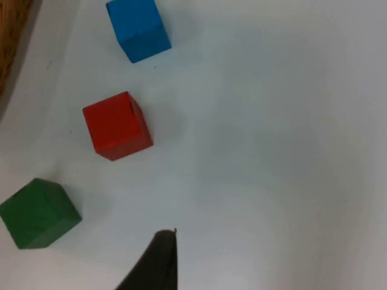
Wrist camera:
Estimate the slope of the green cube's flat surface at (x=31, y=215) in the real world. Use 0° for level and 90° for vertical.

1 degree

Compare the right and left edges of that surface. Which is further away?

The left edge

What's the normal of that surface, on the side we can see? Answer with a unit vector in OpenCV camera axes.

x=-0.13, y=-0.22, z=-0.97

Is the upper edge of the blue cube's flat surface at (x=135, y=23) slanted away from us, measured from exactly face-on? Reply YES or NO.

YES

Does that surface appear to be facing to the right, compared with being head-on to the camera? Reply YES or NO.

NO

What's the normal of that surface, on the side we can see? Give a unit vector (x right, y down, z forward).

x=-0.12, y=-0.23, z=-0.96

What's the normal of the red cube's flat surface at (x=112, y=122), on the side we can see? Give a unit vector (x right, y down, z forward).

x=-0.14, y=-0.23, z=-0.96

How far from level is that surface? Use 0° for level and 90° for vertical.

1 degree

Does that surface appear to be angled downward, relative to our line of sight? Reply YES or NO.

NO

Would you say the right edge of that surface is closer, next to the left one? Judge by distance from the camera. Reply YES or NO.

YES

